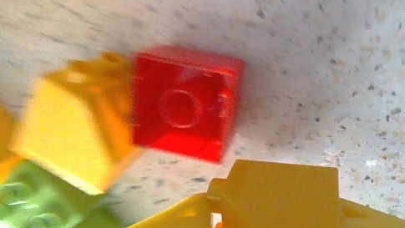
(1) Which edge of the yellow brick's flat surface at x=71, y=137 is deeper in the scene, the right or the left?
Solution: the left edge
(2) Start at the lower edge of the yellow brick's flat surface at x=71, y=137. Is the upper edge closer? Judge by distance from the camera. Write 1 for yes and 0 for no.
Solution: 1
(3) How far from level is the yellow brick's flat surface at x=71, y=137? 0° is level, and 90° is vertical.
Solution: 1 degree
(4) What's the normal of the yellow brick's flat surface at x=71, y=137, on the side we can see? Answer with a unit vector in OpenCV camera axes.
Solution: x=-0.30, y=0.33, z=-0.90
